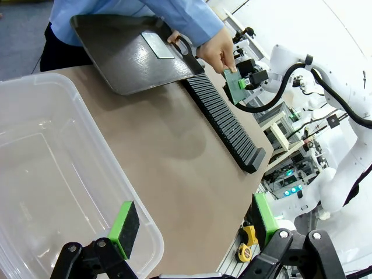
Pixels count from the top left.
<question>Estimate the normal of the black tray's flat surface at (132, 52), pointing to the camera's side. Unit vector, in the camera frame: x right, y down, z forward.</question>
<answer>[0.66, -0.43, -0.62]</answer>
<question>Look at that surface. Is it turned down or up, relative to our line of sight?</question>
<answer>up</answer>
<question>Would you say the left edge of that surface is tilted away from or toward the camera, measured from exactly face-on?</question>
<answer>toward</answer>
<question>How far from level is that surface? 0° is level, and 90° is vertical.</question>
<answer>3 degrees</answer>
